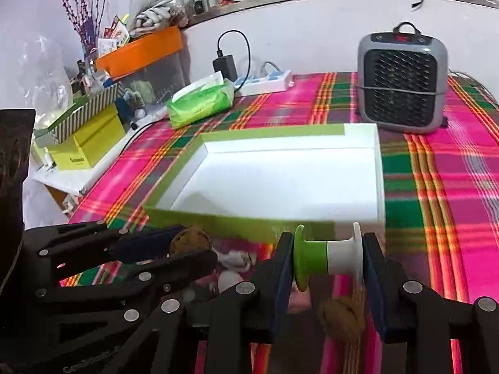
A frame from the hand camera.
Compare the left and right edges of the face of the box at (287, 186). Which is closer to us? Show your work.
Normal (right, down, forward): [-0.30, -0.72, -0.62]
Result: Right

